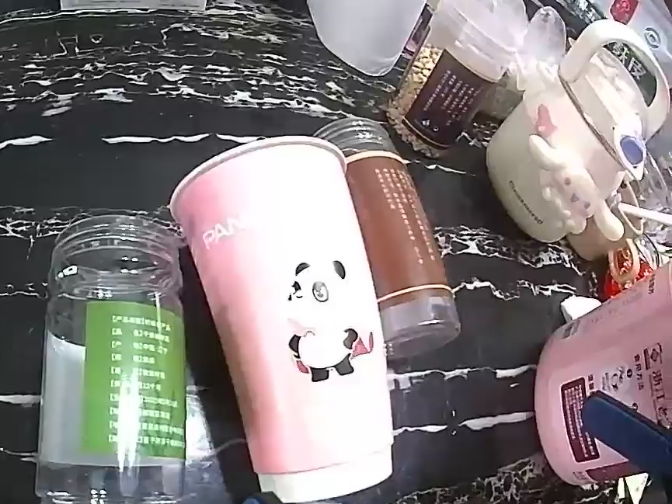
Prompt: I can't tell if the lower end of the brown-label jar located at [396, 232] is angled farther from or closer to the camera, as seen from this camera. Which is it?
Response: Closer.

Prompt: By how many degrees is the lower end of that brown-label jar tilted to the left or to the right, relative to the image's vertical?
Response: Right by 17°.

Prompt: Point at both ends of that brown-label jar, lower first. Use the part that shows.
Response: [424, 354] and [352, 114]

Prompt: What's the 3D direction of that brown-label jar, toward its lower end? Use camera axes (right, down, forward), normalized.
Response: x=0.22, y=0.90, z=-0.38

